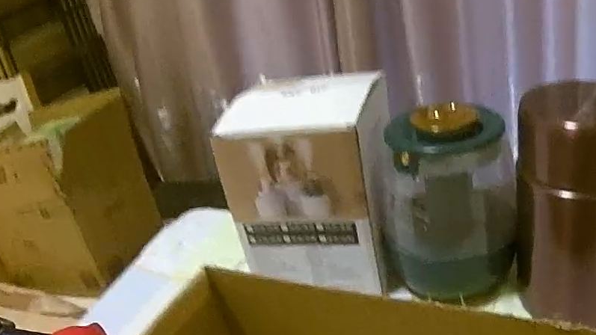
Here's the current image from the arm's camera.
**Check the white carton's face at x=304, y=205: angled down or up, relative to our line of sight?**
Down

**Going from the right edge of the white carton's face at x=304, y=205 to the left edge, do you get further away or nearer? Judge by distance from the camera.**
Further away

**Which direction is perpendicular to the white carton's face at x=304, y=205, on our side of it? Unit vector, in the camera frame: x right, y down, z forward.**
x=-0.30, y=0.46, z=-0.83

